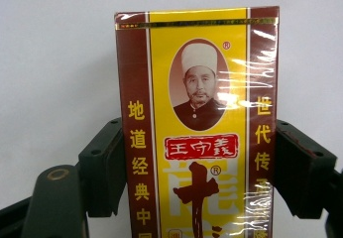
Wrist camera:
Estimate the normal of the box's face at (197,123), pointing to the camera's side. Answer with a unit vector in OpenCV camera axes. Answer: (-0.01, 0.15, -0.99)
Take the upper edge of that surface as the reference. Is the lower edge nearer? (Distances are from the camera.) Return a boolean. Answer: false
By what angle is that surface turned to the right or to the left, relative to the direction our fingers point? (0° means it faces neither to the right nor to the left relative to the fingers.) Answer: 1° right
